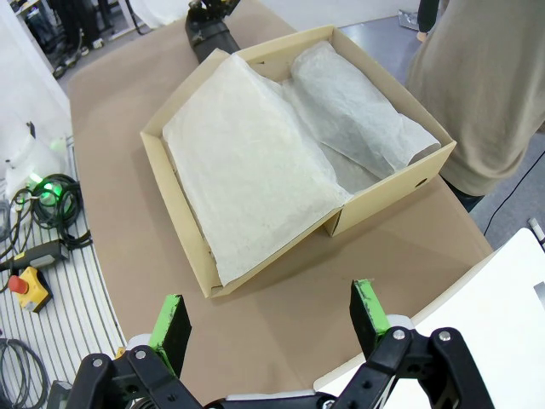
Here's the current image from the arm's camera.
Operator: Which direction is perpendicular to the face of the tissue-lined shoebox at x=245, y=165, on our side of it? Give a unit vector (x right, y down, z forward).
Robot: x=-0.55, y=-0.08, z=-0.83
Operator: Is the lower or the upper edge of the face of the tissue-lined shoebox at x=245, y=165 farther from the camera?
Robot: Upper
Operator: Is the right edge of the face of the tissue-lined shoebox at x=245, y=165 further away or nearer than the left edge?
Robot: Nearer
